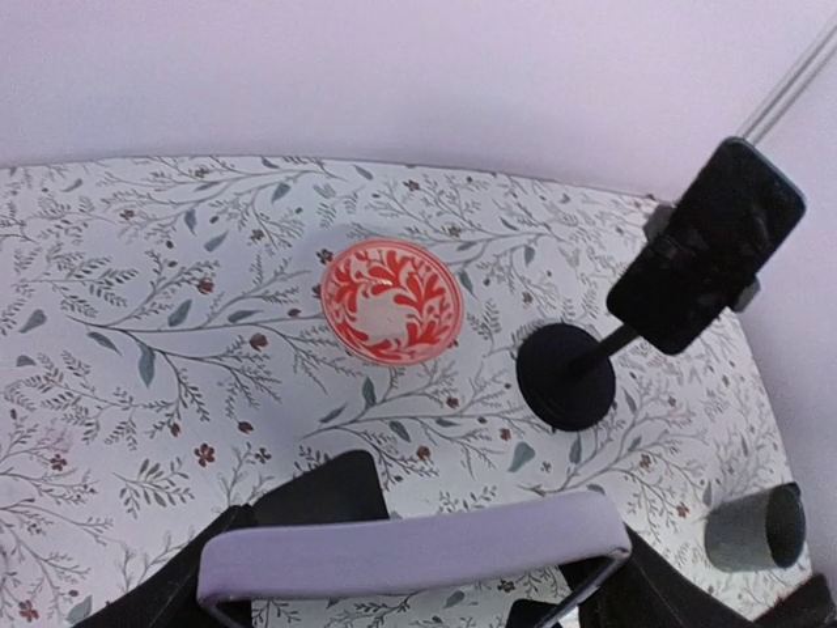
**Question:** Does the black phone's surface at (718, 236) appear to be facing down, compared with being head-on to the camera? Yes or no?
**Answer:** Yes.

